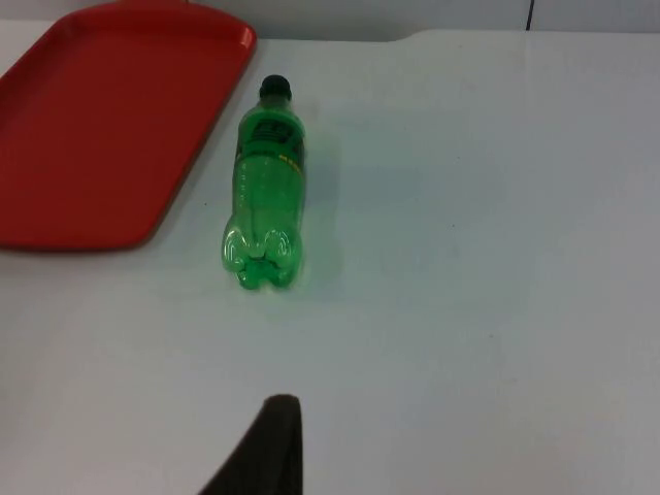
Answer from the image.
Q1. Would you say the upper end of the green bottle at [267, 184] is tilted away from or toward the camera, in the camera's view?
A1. Away.

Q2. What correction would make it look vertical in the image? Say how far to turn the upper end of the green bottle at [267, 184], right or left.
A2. Turn it left by 4 degrees.

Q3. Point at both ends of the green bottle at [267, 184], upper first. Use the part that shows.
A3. [275, 75] and [258, 289]

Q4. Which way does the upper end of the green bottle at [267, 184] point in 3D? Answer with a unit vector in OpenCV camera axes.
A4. [0.00, -0.79, 0.62]

